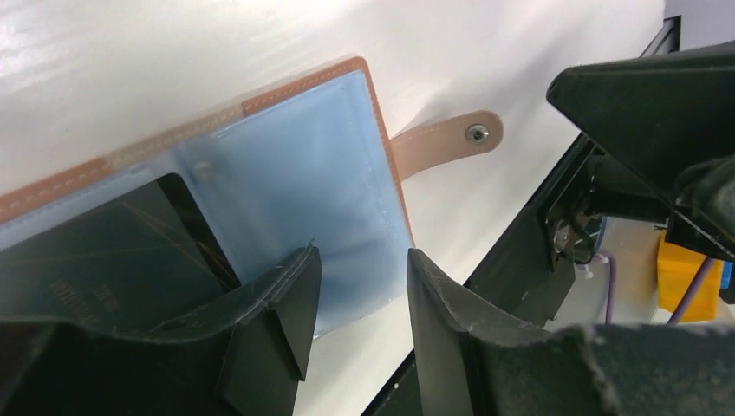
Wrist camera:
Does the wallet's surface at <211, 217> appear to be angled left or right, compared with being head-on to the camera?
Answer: right
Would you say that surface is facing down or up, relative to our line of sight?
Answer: down
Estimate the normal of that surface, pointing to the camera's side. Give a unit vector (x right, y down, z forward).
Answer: x=0.66, y=0.13, z=-0.74
